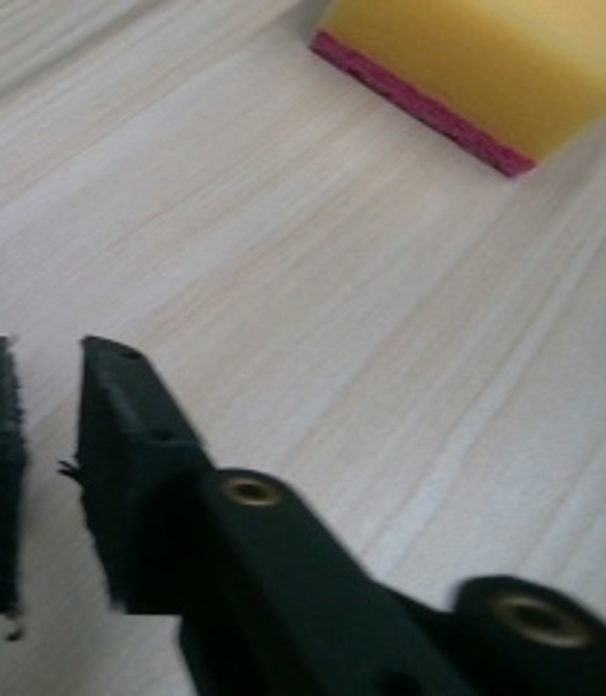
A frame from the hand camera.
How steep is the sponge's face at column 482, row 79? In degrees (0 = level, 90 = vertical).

85°

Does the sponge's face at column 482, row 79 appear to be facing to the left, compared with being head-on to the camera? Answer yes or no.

yes

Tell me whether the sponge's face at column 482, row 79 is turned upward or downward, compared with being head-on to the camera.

downward

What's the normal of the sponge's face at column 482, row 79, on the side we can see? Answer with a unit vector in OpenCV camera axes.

(-0.42, 0.60, -0.68)

